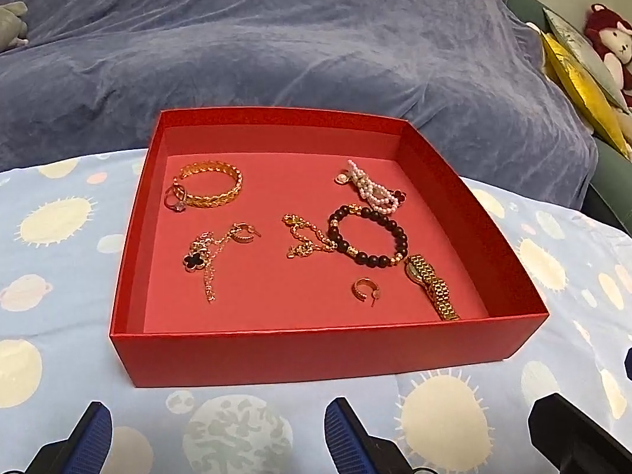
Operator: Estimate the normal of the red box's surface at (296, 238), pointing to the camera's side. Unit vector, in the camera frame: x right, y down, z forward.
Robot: (0.17, -0.74, -0.65)
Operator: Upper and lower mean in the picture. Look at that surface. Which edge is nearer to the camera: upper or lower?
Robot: Lower.
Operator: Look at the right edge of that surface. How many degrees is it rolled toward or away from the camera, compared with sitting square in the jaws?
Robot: Toward by 2°.
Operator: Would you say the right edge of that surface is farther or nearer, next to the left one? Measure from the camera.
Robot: Farther.
